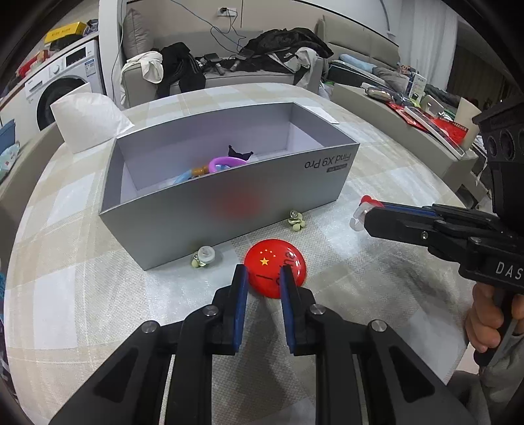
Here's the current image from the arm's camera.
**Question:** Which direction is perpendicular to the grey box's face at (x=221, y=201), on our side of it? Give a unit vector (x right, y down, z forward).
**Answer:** x=0.45, y=0.68, z=-0.58

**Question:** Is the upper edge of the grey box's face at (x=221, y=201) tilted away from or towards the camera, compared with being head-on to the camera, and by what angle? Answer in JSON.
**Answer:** {"direction": "towards", "degrees": 43}

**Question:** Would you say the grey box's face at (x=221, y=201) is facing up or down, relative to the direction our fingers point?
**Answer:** Down.

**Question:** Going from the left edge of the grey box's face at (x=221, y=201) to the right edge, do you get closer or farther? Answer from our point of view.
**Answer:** Farther.

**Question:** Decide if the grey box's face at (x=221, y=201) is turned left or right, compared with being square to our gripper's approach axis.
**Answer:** Right.

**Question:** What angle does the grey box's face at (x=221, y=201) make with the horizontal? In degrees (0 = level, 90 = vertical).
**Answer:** 89°.

